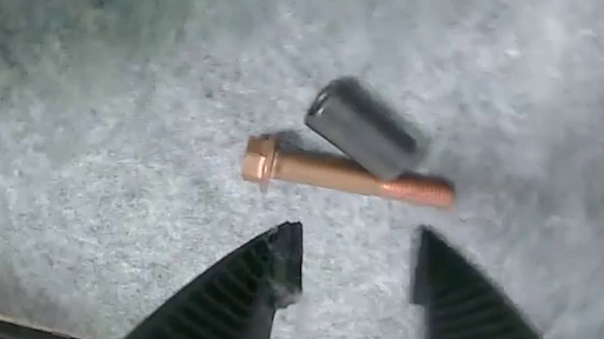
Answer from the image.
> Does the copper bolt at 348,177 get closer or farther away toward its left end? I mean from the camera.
closer
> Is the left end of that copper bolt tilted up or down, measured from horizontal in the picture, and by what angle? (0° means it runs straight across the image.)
up by 11°
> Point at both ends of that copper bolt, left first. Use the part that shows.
243,156 and 454,198
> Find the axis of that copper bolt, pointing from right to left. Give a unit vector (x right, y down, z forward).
[-0.98, -0.20, -0.08]
